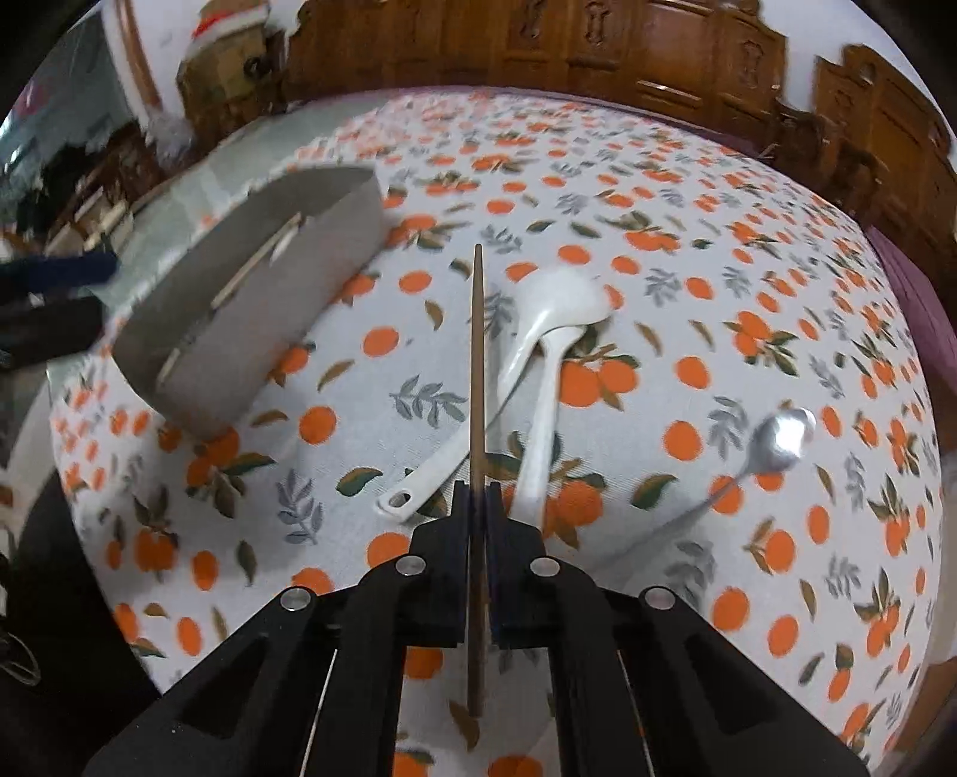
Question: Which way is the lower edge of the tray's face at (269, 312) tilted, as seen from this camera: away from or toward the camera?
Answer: Away

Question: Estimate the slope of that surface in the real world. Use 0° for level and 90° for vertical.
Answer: 90 deg

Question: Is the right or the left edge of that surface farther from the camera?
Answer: Right

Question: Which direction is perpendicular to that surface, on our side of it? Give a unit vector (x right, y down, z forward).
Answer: (0.89, 0.36, -0.29)

